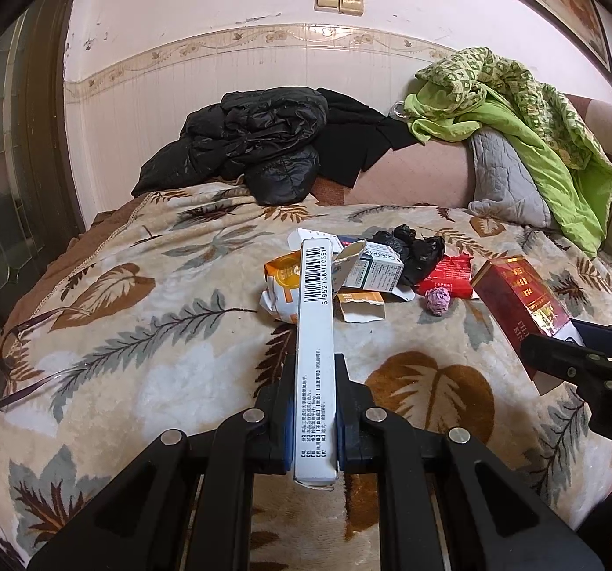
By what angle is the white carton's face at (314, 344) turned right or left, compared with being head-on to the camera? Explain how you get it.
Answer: Normal (right, down, forward): (-0.11, -0.64, -0.76)
Result: 6° left
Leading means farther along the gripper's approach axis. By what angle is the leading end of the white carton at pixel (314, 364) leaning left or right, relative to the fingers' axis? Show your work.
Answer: Ends: upper (314, 238); lower (315, 489)
Axis, lower to upper (right, down, forward): (0.02, -0.76, 0.65)
Fingers: (0.02, -0.24, 0.97)
Result: 0°
